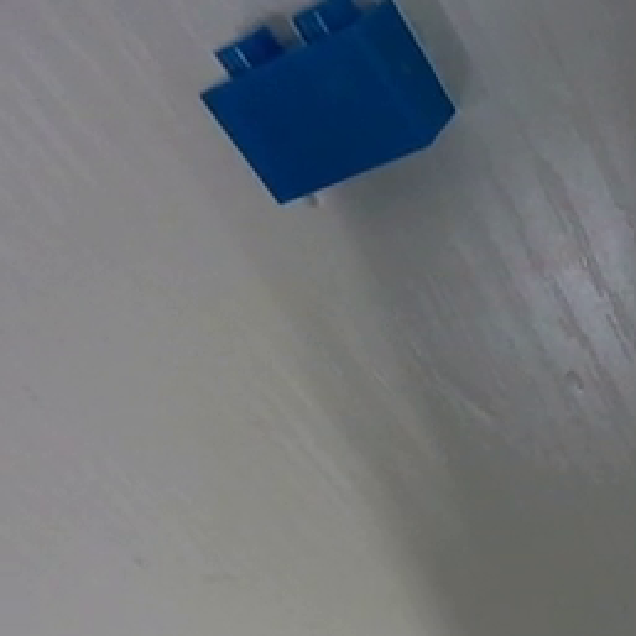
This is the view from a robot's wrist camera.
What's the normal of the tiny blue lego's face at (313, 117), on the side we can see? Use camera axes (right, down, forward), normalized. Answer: (-0.28, 0.46, -0.84)
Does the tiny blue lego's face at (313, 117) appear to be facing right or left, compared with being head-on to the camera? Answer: left
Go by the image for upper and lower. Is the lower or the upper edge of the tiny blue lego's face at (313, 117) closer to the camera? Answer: the upper edge
